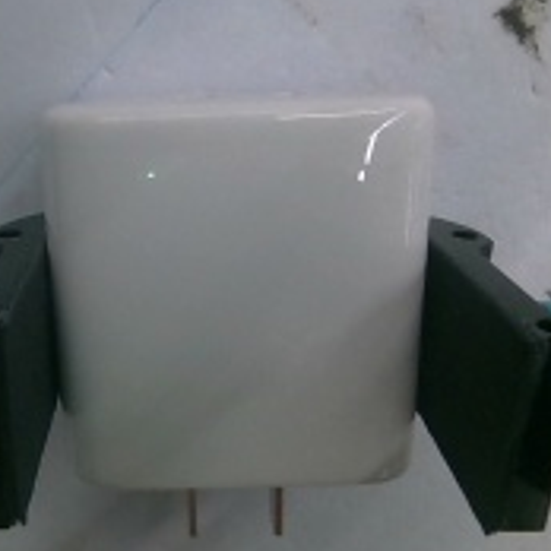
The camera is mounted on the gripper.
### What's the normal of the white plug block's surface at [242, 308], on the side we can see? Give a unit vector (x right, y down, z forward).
(0.12, 0.28, -0.95)

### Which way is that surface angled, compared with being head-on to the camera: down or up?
down

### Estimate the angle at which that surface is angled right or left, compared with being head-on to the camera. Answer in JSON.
{"direction": "right", "degrees": 4}

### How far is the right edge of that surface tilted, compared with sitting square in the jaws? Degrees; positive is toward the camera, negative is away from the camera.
2

